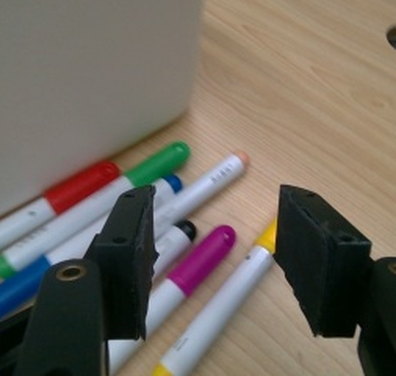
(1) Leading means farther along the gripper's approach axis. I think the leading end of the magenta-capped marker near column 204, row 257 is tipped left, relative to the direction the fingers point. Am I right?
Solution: Nope
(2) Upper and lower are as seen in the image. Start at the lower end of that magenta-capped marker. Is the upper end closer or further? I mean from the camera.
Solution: Further
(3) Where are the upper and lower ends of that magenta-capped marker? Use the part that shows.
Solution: column 231, row 228 and column 176, row 286
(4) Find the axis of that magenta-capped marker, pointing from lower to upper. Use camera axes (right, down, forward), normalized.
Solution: (0.66, -0.63, 0.41)
